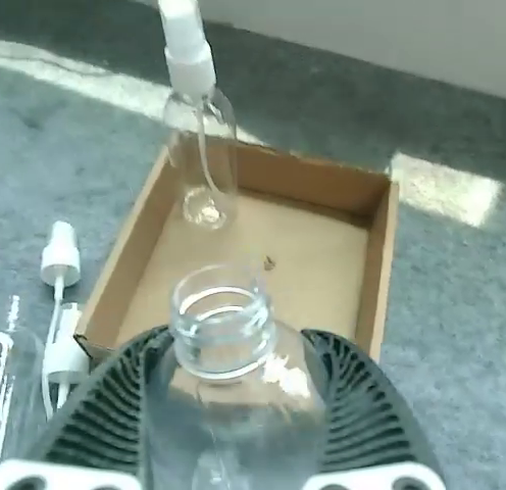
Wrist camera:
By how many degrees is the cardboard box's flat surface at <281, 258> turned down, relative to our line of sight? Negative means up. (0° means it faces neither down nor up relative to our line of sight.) -30
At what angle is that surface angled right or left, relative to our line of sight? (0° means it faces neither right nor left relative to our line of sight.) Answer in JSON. {"direction": "right", "degrees": 6}
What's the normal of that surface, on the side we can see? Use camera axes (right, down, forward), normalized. x=0.03, y=-0.52, z=-0.85
